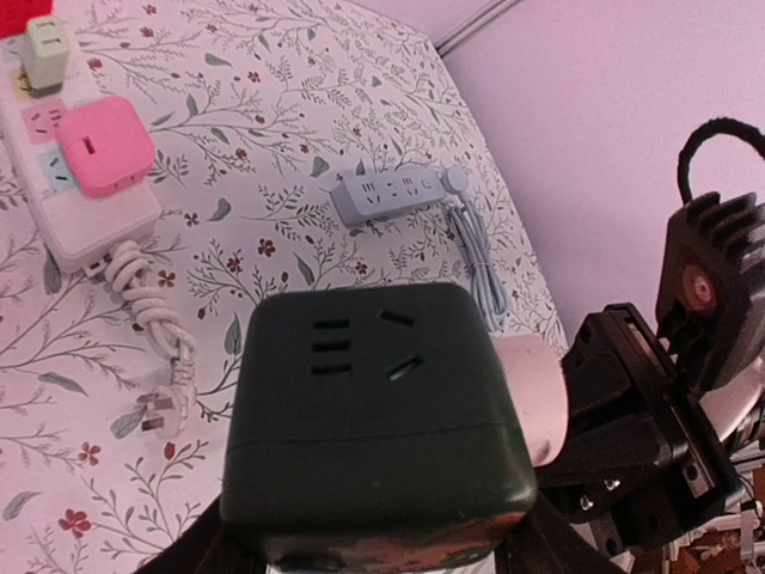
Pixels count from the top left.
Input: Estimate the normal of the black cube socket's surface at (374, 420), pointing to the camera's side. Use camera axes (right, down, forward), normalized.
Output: x=-0.02, y=-0.74, z=-0.68
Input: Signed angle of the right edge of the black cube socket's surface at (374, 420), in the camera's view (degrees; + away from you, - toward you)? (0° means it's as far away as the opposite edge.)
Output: -2
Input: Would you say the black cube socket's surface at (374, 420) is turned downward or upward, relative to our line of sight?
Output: up
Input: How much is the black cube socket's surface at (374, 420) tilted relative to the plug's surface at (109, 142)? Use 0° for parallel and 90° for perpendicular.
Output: 49 degrees
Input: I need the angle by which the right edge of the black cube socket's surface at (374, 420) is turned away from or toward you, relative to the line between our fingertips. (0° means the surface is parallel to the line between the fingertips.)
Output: 1 degree toward
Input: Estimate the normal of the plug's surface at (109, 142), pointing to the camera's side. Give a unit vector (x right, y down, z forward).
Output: x=0.62, y=-0.22, z=-0.76
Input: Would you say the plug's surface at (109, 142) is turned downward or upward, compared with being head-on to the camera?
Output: up
